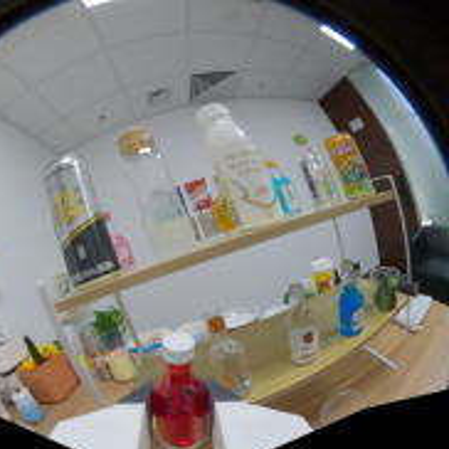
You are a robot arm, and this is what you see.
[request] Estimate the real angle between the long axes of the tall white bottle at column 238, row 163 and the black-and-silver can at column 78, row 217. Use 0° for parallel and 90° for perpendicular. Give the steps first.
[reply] Ends: upper column 204, row 106; lower column 266, row 224
Axis, lower to upper (right, down, forward): [-0.36, -0.93, 0.11]
Other ends: upper column 63, row 156; lower column 97, row 278
Other axis, lower to upper: [-0.31, -0.95, 0.04]
Result: 5 deg
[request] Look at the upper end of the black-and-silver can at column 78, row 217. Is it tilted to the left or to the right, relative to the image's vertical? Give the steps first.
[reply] Ends: upper column 63, row 156; lower column 97, row 278
Result: Left
